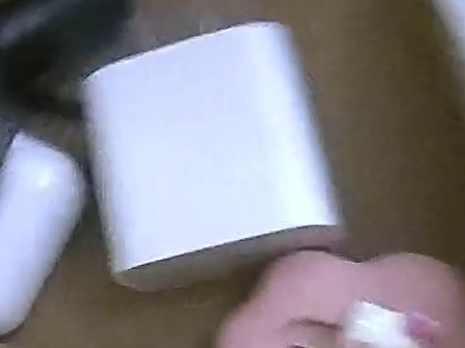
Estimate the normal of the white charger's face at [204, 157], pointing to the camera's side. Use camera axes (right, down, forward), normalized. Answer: (-0.17, -0.33, -0.93)
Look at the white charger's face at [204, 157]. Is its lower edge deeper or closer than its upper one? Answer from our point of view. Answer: closer
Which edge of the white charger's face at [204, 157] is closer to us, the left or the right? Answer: right
